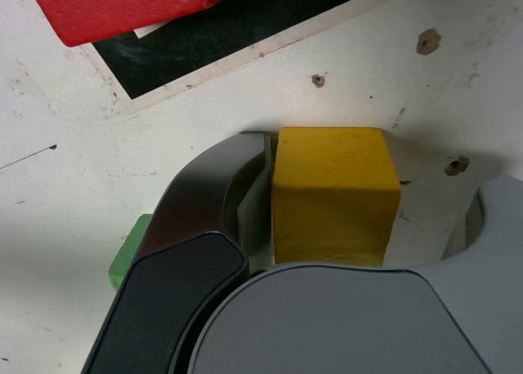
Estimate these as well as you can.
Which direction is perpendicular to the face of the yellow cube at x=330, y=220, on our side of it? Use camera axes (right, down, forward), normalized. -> x=-0.11, y=0.51, z=-0.85
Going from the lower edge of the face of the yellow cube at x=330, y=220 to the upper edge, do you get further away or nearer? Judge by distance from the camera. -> Nearer
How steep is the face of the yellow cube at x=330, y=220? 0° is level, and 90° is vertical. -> 9°
